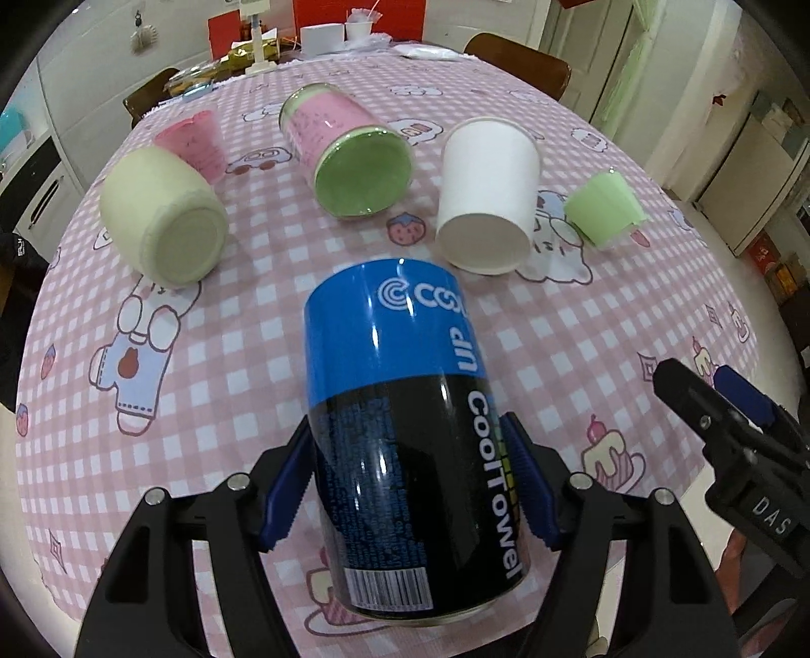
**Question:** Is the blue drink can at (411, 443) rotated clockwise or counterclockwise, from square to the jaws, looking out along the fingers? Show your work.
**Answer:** Ends: upper (380, 260); lower (445, 622)
Axis, lower to upper (right, down, forward): x=-0.17, y=-0.90, z=0.41
Fingers: x=0.00, y=-0.23, z=0.97
Result: counterclockwise

